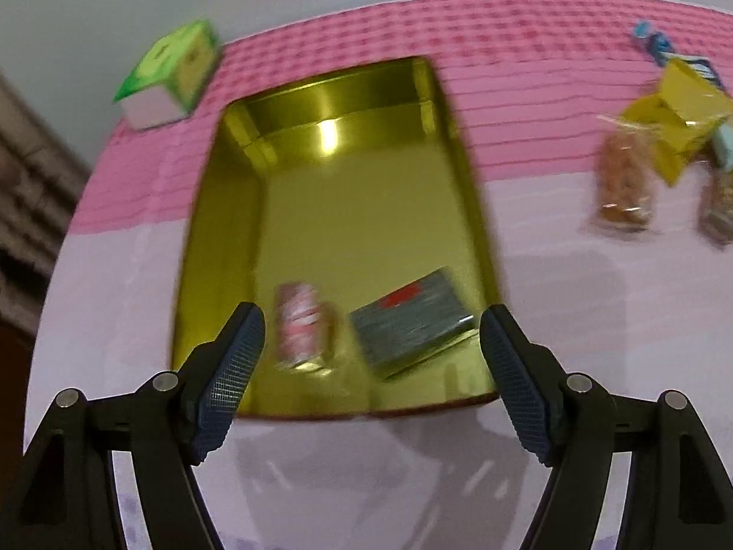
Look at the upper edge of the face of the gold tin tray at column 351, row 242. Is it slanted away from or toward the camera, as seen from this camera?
away
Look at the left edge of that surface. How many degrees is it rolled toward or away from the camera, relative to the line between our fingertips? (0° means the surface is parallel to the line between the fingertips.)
12° away
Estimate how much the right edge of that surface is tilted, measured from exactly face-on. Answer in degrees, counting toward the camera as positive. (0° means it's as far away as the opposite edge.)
16
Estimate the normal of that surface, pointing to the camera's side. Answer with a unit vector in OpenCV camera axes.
[-0.21, -0.37, -0.91]
